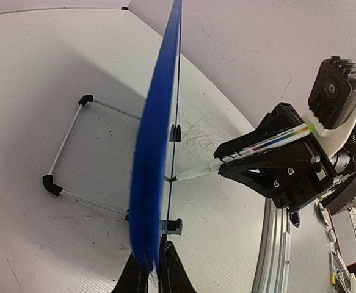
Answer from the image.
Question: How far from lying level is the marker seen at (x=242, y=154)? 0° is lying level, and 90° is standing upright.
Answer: 52 degrees

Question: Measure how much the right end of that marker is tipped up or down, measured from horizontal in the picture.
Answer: Up by 21 degrees

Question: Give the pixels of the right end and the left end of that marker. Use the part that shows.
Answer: (x=313, y=125) and (x=170, y=180)

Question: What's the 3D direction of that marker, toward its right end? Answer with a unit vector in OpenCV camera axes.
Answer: [0.94, -0.34, -0.06]

